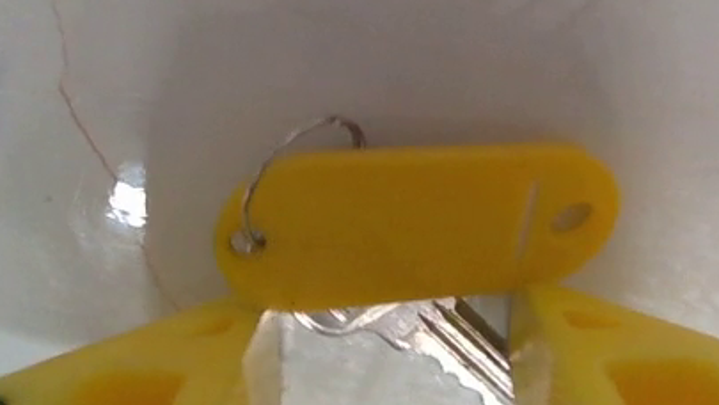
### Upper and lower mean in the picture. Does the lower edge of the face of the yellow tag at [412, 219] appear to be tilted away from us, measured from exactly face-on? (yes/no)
yes

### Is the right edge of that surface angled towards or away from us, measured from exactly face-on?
away from us

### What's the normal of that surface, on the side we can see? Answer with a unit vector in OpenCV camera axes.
(0.08, 0.45, -0.89)

